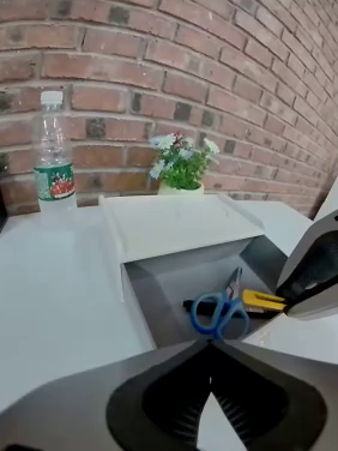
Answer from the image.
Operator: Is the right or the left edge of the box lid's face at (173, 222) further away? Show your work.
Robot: Normal (right, down, forward): [0.15, -0.84, -0.52]
Result: Right.
